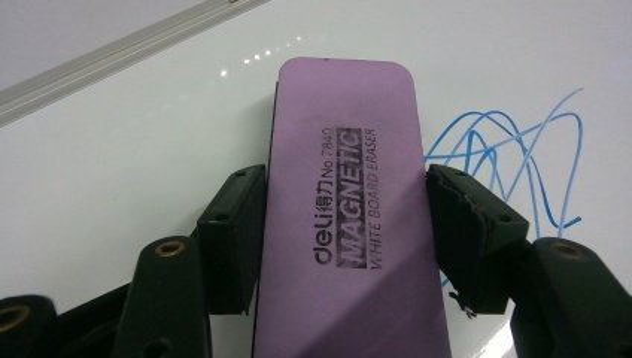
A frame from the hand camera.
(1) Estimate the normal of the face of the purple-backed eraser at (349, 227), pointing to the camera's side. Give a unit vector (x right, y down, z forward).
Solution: [0.05, -0.42, -0.90]
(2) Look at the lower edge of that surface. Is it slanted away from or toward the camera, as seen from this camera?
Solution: toward the camera
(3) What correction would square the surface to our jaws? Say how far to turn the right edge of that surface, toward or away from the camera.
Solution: turn it 3 degrees toward the camera
